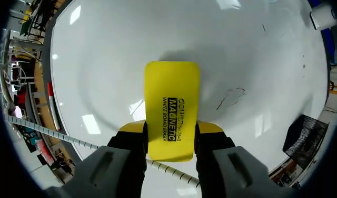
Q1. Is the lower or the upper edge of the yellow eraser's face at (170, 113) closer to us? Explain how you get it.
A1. Normal (right, down, forward): x=-0.05, y=0.18, z=-0.98
Result: the upper edge

